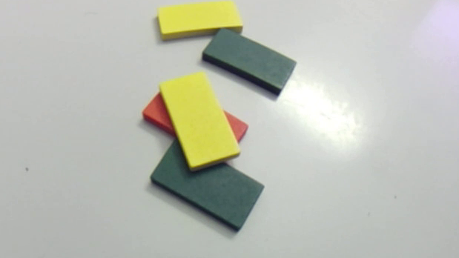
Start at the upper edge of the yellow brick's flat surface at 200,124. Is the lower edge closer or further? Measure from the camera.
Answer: closer
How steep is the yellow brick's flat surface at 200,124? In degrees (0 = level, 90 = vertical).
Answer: 1°
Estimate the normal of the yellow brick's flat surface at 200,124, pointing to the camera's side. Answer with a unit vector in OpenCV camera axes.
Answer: [0.12, -0.44, -0.89]
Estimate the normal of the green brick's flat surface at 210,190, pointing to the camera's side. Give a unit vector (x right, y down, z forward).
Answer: [0.13, -0.43, -0.89]
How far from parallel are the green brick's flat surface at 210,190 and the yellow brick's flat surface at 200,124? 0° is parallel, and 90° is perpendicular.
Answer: 1°
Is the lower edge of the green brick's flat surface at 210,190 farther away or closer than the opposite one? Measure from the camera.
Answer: closer
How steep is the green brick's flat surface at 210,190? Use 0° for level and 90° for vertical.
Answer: 2°
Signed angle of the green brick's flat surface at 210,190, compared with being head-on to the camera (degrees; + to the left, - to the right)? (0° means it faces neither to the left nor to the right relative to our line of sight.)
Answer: -4
